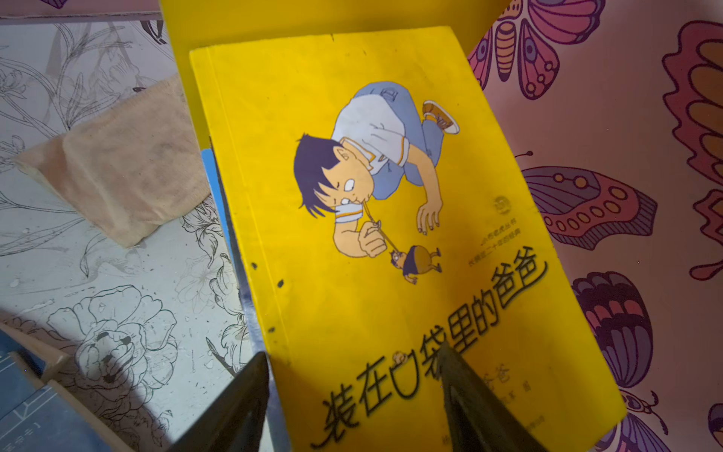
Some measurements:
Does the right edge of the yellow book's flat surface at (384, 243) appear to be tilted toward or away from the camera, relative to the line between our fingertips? Away from the camera
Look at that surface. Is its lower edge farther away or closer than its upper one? Closer
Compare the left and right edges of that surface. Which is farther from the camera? The right edge
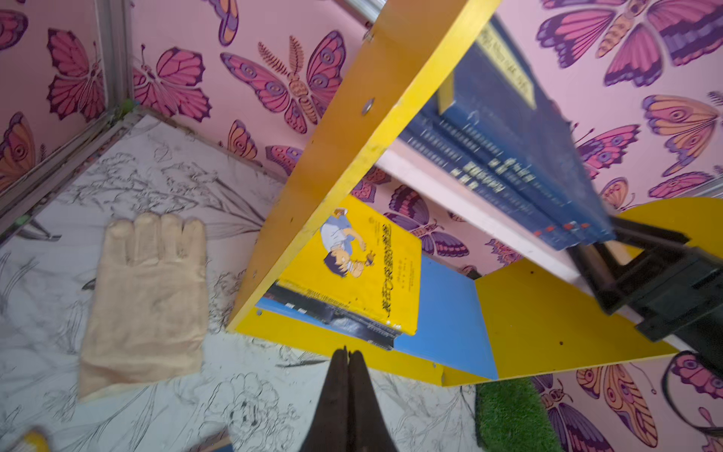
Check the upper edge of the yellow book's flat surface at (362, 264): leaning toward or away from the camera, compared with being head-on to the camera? Away from the camera
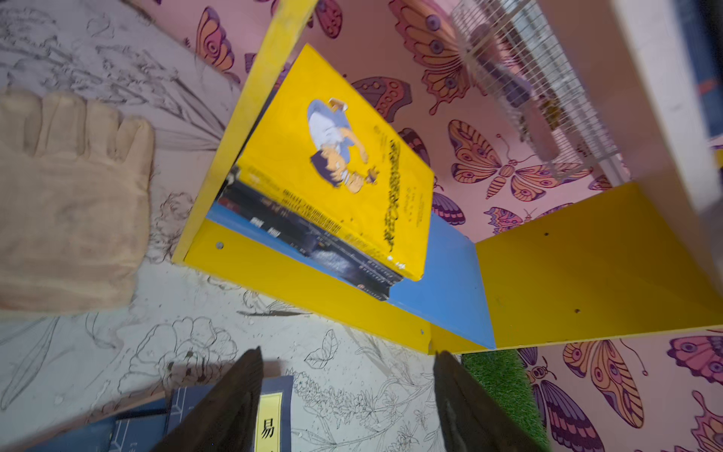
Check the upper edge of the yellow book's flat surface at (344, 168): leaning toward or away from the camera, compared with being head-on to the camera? Away from the camera
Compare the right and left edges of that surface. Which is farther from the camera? The right edge
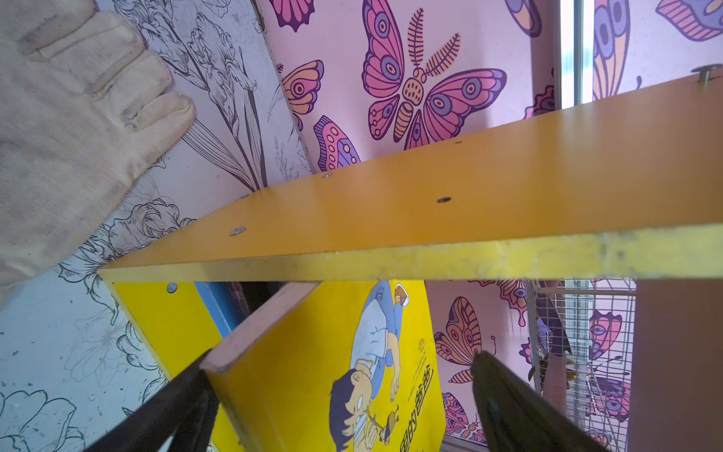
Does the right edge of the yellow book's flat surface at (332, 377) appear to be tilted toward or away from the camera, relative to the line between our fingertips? Away from the camera
